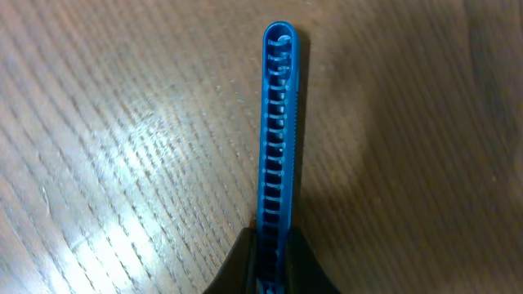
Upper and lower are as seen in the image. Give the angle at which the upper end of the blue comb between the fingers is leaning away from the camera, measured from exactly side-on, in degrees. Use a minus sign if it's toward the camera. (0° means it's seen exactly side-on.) -6
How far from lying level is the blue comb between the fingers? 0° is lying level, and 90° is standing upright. 3°
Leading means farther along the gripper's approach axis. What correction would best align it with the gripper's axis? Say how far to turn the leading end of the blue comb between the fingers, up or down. turn it 67° down
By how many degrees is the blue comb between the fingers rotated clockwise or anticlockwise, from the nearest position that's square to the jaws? 2° clockwise
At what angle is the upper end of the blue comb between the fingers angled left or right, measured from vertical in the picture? 3° right
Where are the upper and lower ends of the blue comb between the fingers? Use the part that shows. column 283, row 21 and column 269, row 293
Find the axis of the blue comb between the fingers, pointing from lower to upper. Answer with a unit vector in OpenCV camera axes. (0.05, -1.00, -0.05)
